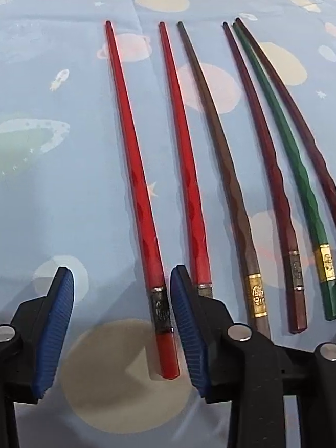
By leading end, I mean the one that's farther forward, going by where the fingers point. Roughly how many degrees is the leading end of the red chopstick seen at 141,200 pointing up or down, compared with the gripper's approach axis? up by 47°
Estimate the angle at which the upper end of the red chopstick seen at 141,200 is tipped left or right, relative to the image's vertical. left by 10°
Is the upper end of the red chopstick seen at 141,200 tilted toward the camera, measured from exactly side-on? no
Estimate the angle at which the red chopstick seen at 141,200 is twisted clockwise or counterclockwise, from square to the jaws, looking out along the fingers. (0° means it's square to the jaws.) counterclockwise by 10°
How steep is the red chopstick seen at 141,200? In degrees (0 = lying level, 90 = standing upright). 0°
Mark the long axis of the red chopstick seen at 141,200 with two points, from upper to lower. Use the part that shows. 107,21 and 170,379
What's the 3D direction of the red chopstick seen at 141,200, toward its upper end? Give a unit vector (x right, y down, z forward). [-0.19, -0.92, 0.35]
